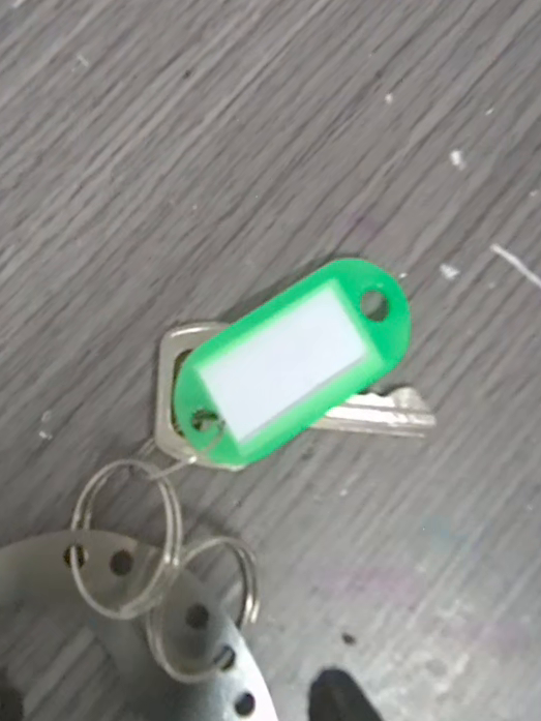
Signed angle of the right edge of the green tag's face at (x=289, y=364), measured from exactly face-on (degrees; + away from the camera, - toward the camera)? 16
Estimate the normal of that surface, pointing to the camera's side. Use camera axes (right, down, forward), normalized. (0.24, -0.12, -0.96)
